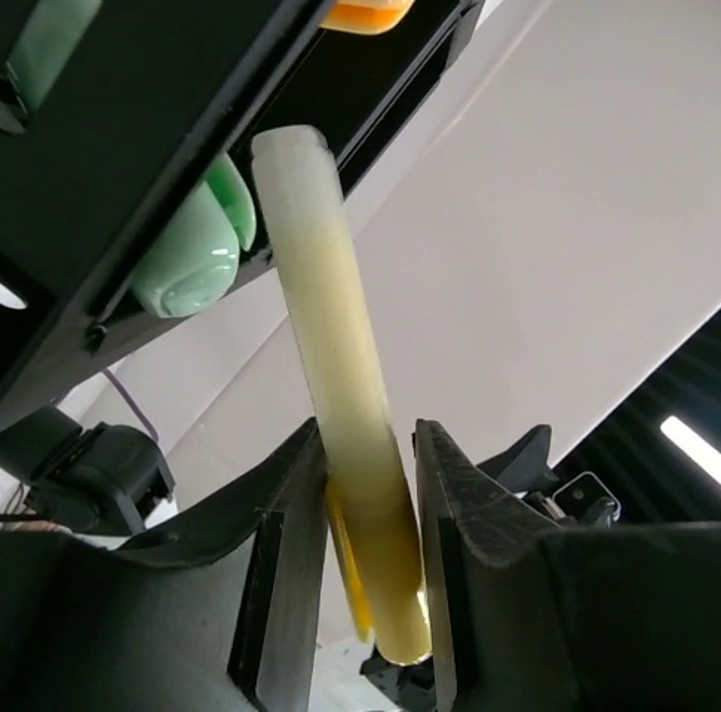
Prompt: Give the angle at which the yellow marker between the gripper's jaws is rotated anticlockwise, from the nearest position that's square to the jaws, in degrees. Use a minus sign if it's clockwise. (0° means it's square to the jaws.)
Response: 16

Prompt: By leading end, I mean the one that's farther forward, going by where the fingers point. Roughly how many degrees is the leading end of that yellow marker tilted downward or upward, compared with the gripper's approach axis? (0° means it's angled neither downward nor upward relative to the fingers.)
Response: 49 deg up

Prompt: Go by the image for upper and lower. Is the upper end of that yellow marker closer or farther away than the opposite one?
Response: closer

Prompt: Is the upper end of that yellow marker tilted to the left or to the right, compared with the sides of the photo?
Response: left

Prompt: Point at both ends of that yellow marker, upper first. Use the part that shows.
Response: (280, 129) and (415, 662)

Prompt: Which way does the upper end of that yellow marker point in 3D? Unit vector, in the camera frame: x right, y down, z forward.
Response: [-0.24, -0.96, -0.15]

